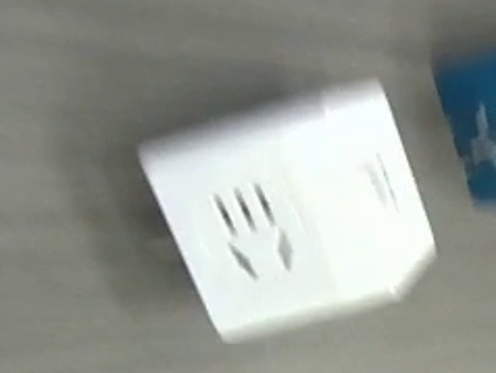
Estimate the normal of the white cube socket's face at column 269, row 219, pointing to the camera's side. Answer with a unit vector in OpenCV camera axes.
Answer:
x=-0.41, y=0.12, z=-0.90
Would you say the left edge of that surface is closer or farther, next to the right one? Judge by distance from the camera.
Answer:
farther
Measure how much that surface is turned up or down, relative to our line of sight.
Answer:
down by 10 degrees
